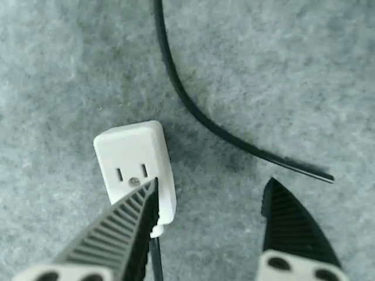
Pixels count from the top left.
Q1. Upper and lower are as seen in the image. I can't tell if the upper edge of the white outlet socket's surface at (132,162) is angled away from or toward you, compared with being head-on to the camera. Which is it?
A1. toward me

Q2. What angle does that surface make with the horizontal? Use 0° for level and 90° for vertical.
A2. 5°

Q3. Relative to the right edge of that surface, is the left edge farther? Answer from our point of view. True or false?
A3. true

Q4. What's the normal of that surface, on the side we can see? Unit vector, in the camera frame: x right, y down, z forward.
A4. (-0.14, 0.32, -0.94)

